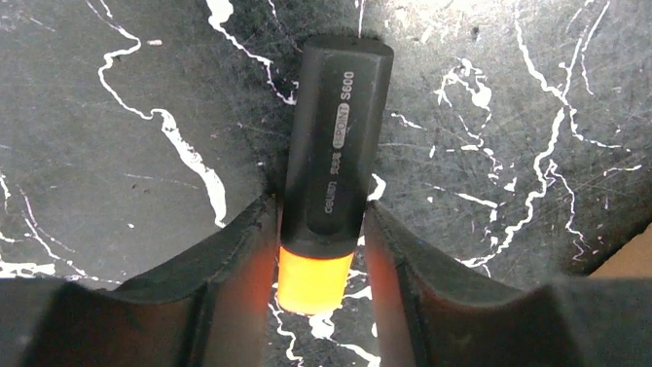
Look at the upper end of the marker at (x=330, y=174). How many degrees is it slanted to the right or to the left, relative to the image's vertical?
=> 9° right.
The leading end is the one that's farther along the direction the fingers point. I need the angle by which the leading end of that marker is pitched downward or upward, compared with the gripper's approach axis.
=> 71° up.
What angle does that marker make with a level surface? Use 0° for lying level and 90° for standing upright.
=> 5°.
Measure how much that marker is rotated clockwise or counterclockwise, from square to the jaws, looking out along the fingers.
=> 8° CW.
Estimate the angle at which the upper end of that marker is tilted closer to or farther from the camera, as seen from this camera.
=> 37° closer.
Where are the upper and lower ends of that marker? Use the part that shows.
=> (x=352, y=37) and (x=307, y=314)
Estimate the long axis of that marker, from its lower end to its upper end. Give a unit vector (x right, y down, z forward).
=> x=0.13, y=-0.81, z=-0.57
